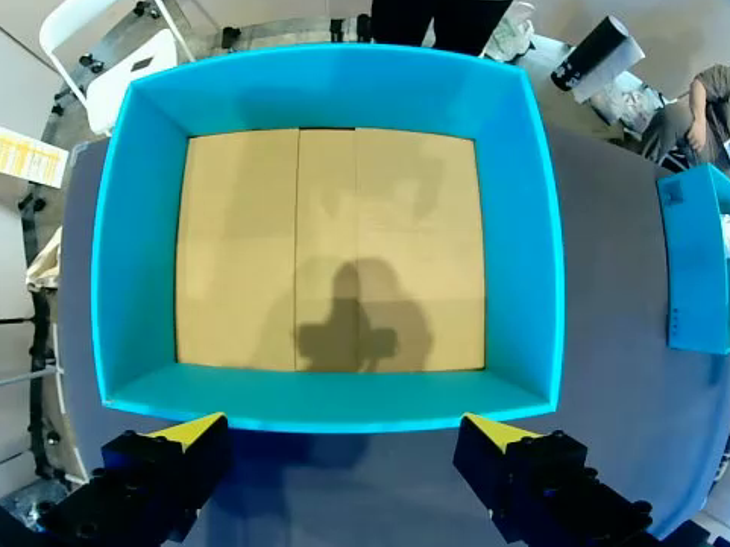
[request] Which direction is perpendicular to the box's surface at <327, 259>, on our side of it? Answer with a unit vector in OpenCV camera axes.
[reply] [0.07, -0.07, -1.00]
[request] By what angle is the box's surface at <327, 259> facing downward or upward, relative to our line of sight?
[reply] Upward by 7 degrees
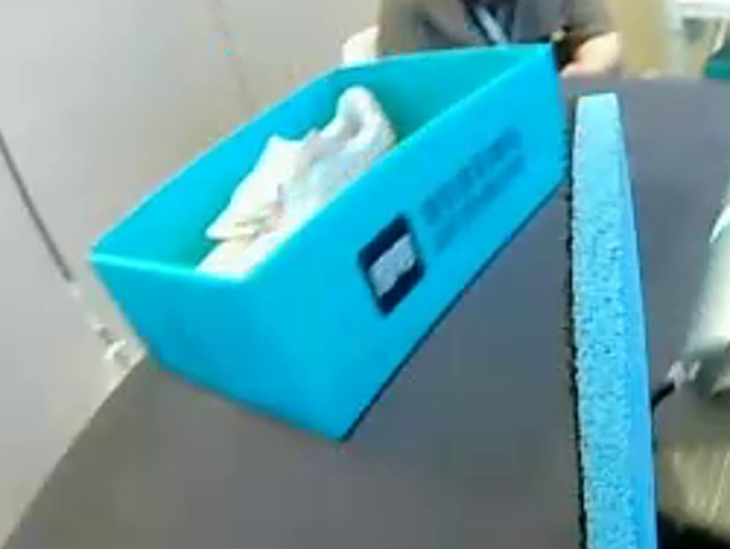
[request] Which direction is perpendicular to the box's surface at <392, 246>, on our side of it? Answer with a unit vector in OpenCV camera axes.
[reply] [0.70, 0.12, -0.70]
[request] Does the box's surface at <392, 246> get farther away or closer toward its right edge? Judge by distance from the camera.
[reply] Farther away
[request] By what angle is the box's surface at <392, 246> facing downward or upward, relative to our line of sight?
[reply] Downward by 9 degrees
